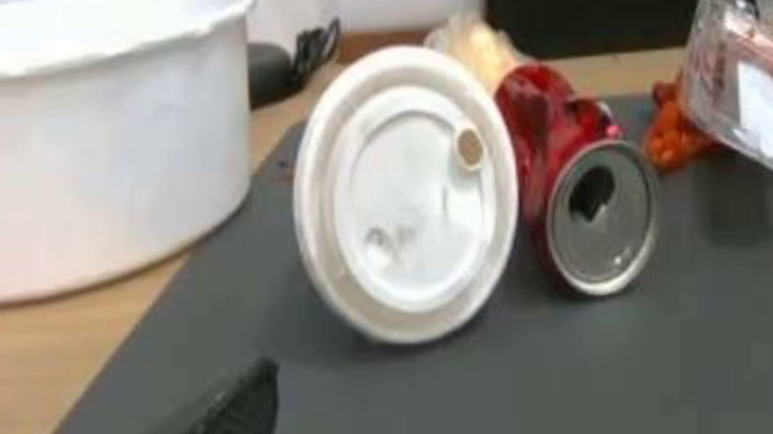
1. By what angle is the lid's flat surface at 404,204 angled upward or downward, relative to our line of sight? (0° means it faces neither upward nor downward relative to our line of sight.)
Up by 1°.
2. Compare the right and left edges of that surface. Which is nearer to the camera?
Left.
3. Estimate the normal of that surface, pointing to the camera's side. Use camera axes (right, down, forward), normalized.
x=0.12, y=0.00, z=-0.99
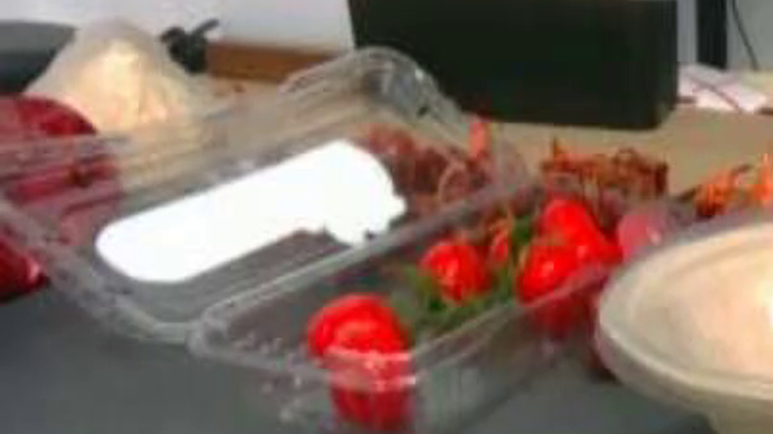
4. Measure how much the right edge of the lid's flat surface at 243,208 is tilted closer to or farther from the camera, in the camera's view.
Farther by 8°.
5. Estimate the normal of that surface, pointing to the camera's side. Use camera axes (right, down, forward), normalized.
x=0.14, y=-0.85, z=-0.52
